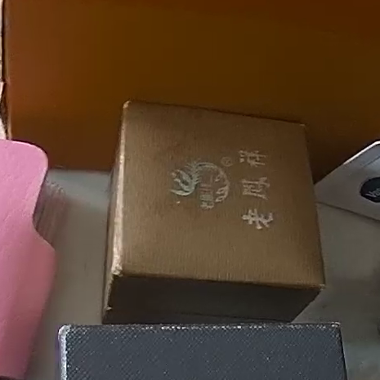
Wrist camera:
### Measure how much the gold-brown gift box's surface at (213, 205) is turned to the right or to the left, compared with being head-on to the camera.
to the right by 14°

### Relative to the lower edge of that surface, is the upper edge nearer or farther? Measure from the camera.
farther

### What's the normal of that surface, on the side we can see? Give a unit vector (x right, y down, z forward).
[0.18, -0.52, -0.84]

